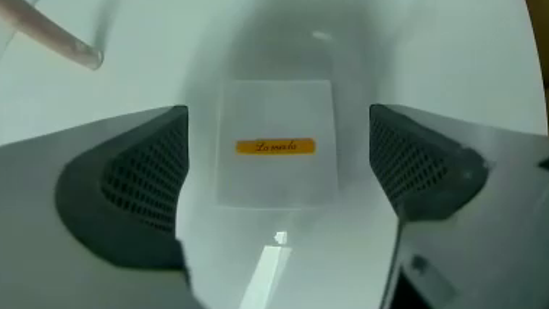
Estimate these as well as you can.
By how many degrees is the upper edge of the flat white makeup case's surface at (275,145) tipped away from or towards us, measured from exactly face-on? towards by 3 degrees
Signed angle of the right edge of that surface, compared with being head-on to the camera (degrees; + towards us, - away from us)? 1
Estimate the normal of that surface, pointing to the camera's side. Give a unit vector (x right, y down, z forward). [-0.03, 0.09, -1.00]
